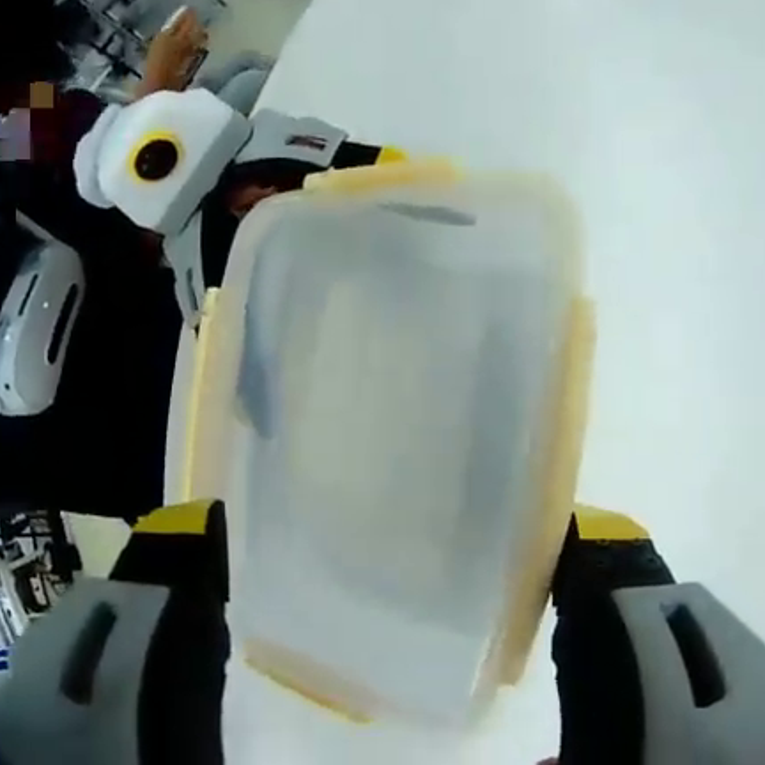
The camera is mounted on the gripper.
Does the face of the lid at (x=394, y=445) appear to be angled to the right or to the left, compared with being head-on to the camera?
Left.
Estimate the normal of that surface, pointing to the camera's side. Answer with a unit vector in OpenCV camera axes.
(-0.41, -0.10, -0.91)
